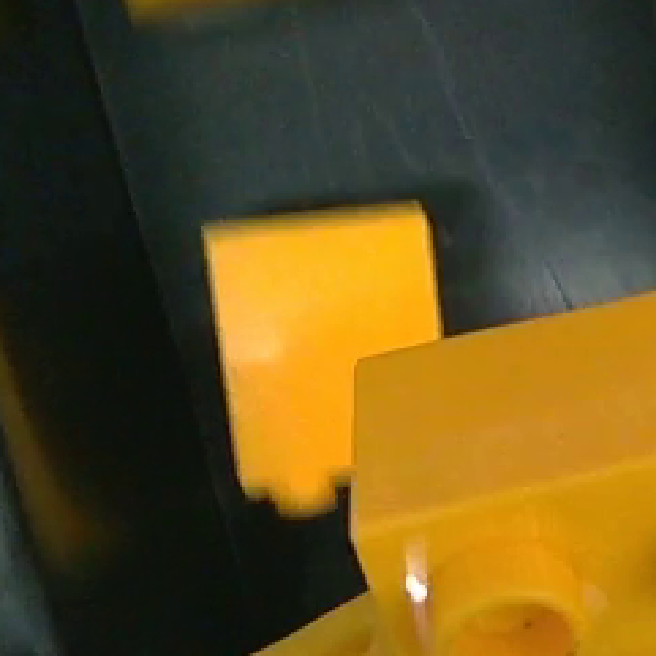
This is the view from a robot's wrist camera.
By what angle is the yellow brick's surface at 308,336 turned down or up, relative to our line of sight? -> Down by 6 degrees
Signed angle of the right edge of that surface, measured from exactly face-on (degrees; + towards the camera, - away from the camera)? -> 5
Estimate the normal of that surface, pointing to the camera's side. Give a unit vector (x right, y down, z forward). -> x=-0.06, y=0.10, z=-0.99
